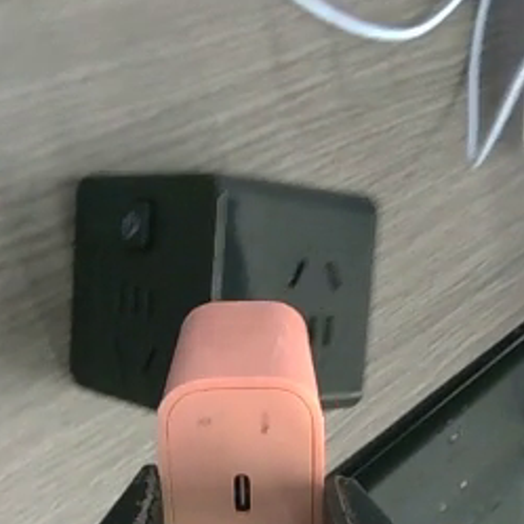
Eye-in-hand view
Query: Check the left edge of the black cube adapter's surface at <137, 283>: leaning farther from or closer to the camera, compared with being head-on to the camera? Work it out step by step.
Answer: Normal (right, down, forward): x=-0.70, y=-0.05, z=-0.71
Result: Farther.
